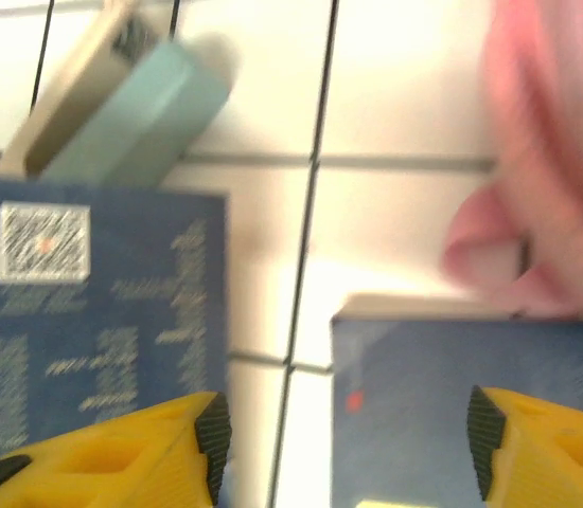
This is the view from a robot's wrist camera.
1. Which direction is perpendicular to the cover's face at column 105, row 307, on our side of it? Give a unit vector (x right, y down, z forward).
(0.45, -0.01, -0.89)
